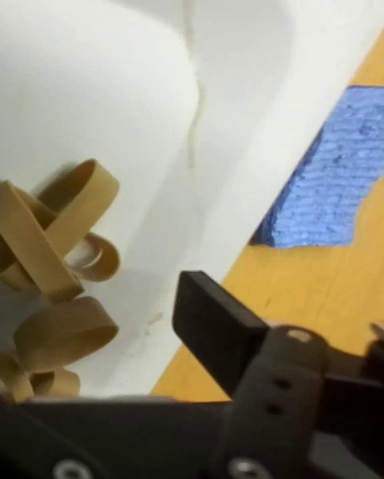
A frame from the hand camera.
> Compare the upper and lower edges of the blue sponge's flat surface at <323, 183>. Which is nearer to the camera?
Upper
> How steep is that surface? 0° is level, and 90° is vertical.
2 degrees
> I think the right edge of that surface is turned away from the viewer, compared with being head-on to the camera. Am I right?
Yes
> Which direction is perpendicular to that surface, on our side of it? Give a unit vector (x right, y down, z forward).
(0.42, 0.46, -0.78)
